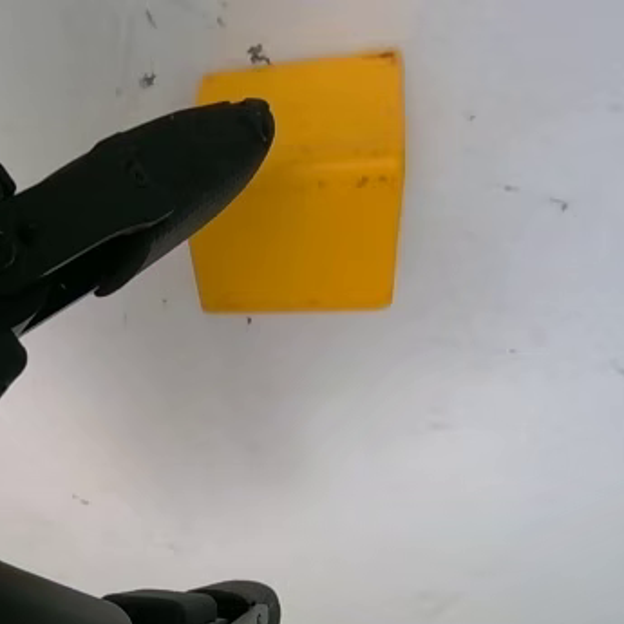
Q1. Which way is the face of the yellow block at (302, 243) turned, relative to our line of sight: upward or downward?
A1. down

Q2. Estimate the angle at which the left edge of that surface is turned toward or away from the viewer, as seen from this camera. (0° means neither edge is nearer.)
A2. away by 2°

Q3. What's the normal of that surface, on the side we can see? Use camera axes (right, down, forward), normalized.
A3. (-0.03, 0.70, -0.72)

